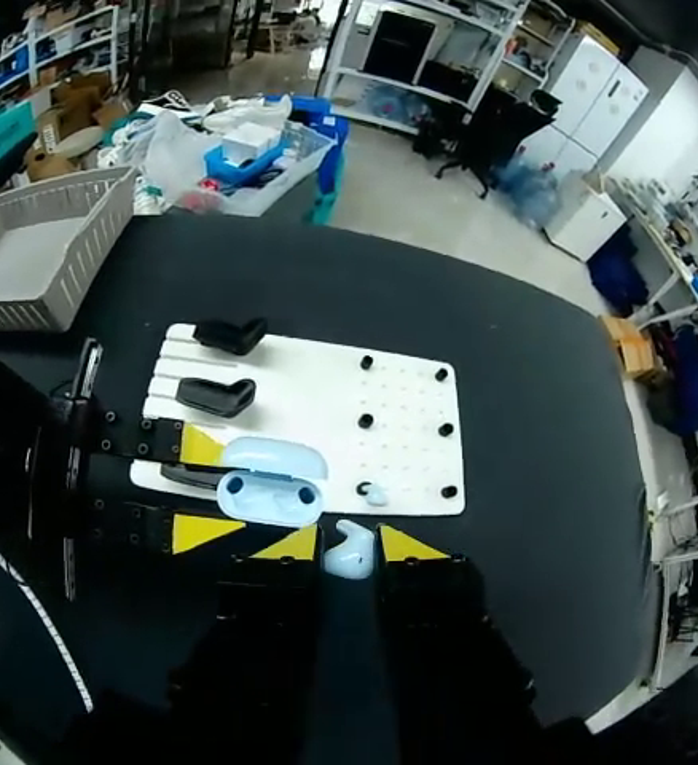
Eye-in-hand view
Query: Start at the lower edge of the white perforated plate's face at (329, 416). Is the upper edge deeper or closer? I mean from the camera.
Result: Deeper.
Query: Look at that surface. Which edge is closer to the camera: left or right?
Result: Left.
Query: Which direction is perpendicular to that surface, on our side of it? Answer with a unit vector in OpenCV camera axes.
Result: (0.22, -0.43, -0.87)
